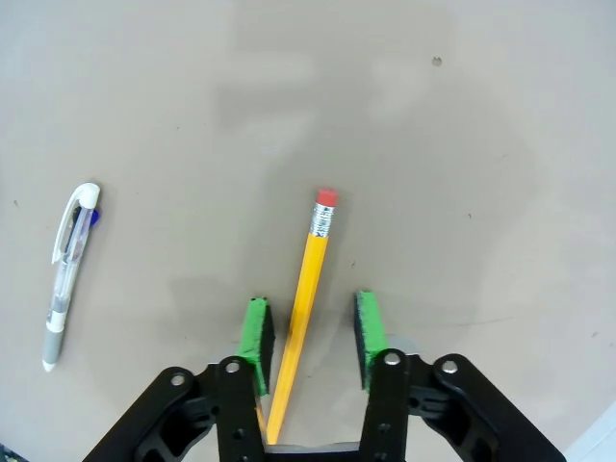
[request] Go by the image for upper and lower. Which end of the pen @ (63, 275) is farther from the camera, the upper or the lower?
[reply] the lower end
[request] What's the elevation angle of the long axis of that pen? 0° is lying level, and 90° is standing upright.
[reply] 3 degrees
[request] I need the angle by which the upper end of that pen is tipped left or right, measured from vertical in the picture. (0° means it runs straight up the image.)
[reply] right by 11 degrees
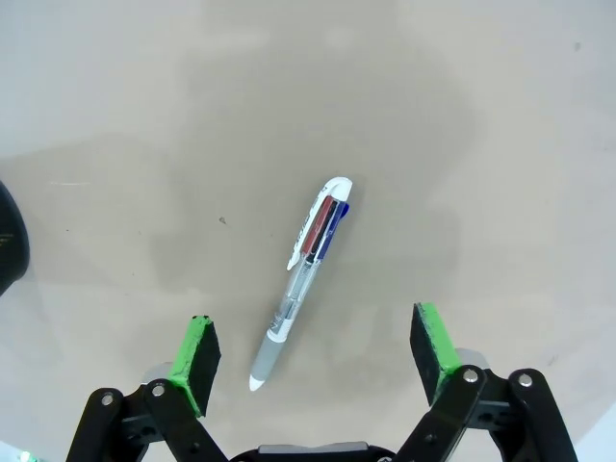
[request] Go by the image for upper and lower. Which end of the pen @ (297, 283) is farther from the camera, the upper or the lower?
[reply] the lower end
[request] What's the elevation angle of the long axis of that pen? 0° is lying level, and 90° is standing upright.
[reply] 1 degree
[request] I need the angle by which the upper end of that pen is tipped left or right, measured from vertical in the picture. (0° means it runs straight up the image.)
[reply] right by 22 degrees
